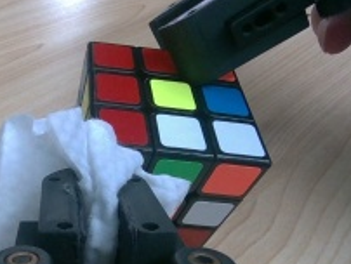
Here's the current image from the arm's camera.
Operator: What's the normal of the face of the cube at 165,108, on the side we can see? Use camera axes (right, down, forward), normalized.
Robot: (0.31, -0.70, -0.65)
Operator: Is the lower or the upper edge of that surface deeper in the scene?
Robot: upper
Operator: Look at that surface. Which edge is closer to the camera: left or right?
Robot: left
